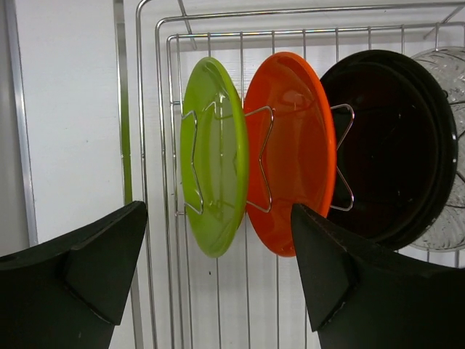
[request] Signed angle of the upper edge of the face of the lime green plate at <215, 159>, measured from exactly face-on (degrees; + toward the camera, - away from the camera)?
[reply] 6
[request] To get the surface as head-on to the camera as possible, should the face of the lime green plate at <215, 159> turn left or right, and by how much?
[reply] Turn it 68° right
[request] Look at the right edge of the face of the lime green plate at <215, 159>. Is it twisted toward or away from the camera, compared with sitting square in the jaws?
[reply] Toward the camera
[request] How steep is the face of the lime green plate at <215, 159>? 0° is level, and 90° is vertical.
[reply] 62°
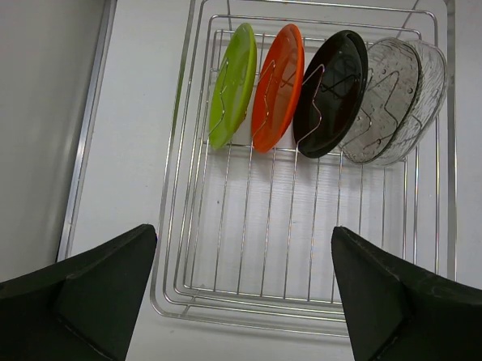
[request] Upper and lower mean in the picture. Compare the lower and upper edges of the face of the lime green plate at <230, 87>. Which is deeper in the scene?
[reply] The upper edge
